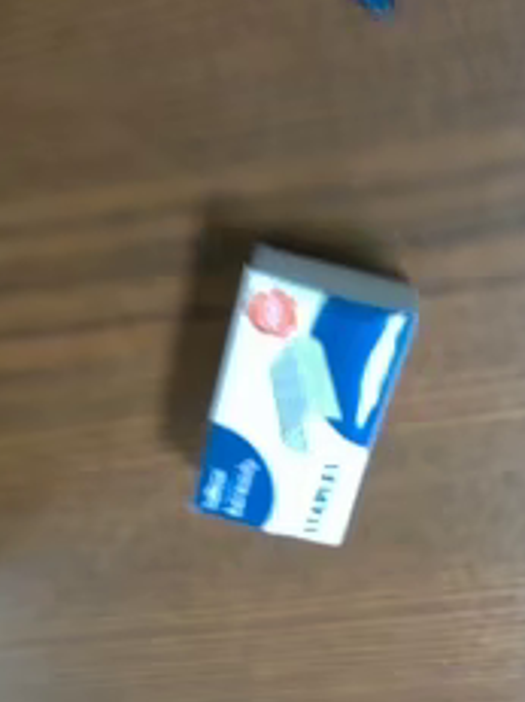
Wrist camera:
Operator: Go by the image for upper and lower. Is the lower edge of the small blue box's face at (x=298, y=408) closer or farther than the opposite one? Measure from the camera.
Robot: farther
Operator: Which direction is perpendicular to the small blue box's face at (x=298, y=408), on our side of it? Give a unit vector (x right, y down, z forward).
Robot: x=-0.14, y=0.41, z=-0.90
